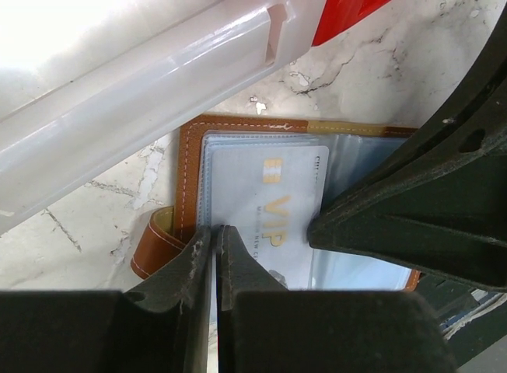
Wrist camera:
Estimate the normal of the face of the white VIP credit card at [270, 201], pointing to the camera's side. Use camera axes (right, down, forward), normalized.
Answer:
x=0.36, y=0.31, z=-0.88
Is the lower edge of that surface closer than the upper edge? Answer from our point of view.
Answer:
nope
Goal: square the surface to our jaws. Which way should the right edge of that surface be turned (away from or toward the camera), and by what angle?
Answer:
turn it 17 degrees toward the camera
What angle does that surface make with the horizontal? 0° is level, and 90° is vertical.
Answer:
3 degrees
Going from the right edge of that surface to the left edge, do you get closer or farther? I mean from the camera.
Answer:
closer
